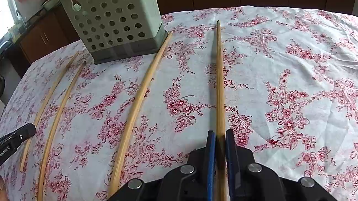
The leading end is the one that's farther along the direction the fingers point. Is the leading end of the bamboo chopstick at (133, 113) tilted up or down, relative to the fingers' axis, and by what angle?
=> Up by 35 degrees
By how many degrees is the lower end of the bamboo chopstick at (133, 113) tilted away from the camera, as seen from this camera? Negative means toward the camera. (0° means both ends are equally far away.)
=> -36
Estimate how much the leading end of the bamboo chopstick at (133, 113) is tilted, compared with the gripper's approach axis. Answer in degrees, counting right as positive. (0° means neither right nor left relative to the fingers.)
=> 3
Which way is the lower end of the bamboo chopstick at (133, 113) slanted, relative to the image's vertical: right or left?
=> Left
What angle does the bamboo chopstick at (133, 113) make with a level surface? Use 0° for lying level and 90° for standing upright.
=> 0 degrees
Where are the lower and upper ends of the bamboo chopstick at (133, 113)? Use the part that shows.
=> (110, 199) and (171, 31)
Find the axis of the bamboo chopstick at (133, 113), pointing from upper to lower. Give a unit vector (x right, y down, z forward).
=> [-0.19, 0.79, -0.58]
